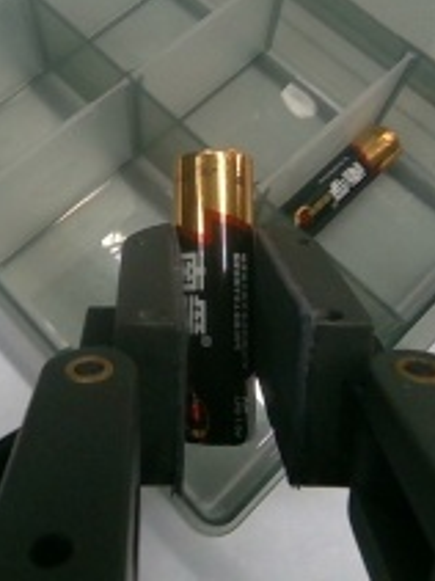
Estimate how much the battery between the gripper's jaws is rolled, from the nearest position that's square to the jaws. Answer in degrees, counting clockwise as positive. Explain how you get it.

Ends: upper (x=214, y=149); lower (x=219, y=444)
Axis, lower to upper (right, down, forward): x=-0.02, y=-0.99, z=0.10
Fingers: x=-0.10, y=-0.37, z=0.92
Result: 0

